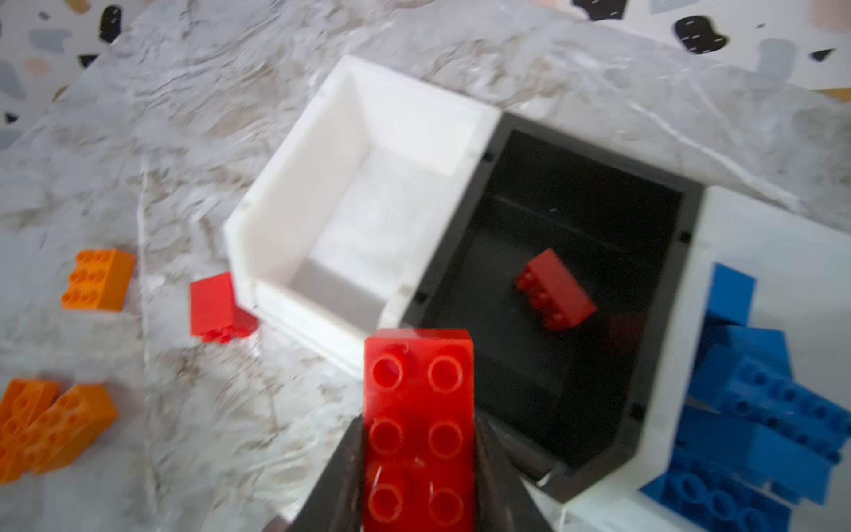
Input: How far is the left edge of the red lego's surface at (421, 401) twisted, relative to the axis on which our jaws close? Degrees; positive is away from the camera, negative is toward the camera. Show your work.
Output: Normal (right, down, forward): [-0.04, -0.10, -0.99]
Line between the fingertips: [1.00, 0.00, 0.03]
Result: 4
